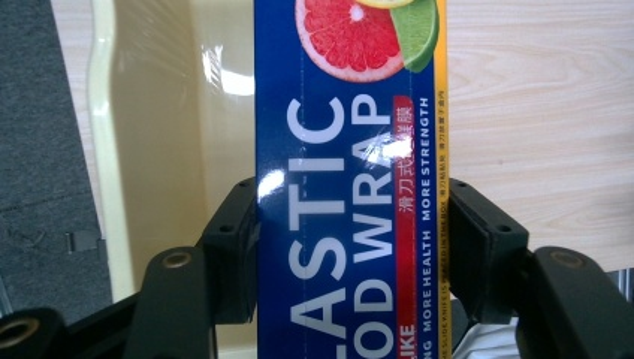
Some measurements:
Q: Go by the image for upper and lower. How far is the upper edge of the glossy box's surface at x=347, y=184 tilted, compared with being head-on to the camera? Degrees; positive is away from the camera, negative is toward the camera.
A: 0
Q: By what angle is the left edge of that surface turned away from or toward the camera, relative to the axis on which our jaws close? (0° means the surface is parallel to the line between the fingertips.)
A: 2° toward.
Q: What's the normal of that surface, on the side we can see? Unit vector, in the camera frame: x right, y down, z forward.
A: x=0.03, y=-0.01, z=-1.00
